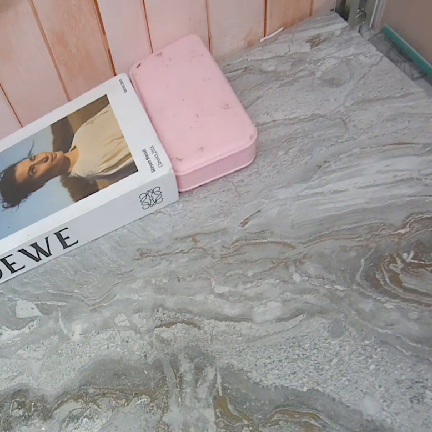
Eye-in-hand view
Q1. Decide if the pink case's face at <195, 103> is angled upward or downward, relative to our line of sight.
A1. Up

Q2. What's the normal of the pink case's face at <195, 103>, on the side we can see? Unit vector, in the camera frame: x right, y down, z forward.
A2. x=-0.01, y=-0.66, z=-0.75

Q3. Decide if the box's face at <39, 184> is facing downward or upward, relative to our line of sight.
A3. Up

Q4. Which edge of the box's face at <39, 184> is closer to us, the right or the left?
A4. Right

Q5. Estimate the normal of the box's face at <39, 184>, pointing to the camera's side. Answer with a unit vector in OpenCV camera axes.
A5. x=-0.09, y=-0.64, z=-0.76

